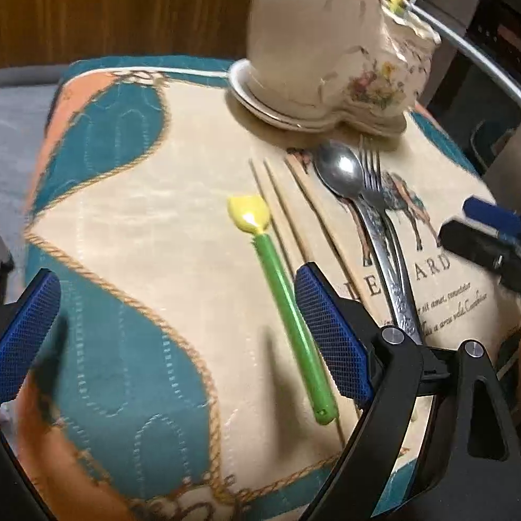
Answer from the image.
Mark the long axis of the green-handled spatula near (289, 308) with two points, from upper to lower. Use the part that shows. (241, 192) and (329, 423)
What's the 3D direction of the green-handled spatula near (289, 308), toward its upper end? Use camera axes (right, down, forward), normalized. [-0.34, -0.86, 0.38]
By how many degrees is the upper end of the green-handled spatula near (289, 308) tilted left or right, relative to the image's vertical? 21° left
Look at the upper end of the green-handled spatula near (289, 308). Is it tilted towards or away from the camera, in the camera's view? away from the camera
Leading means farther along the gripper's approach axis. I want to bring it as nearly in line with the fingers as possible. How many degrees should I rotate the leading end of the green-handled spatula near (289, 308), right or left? turn it 15° right
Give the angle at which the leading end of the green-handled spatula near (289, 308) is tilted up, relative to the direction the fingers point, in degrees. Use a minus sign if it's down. 34
